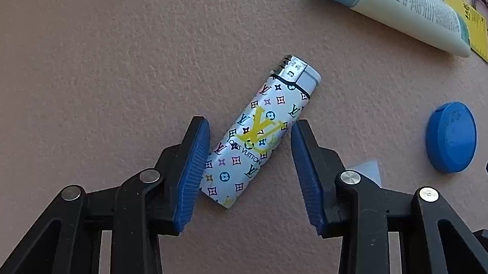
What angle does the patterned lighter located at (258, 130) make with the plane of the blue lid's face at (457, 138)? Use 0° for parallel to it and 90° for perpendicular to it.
0 degrees

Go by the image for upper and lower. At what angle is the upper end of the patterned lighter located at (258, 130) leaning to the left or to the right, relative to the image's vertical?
34 degrees right

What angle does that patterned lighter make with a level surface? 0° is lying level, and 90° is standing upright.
1 degree

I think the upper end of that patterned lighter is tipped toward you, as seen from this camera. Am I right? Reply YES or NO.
NO

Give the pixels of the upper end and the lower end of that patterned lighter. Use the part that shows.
(303, 61) and (210, 198)

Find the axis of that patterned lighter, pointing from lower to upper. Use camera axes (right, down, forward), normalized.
(0.56, -0.82, 0.11)

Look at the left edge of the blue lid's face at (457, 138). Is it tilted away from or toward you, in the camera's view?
toward

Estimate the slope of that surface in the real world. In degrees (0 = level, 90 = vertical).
2 degrees

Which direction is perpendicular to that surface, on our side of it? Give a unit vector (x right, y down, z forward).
(0.13, -0.04, -0.99)

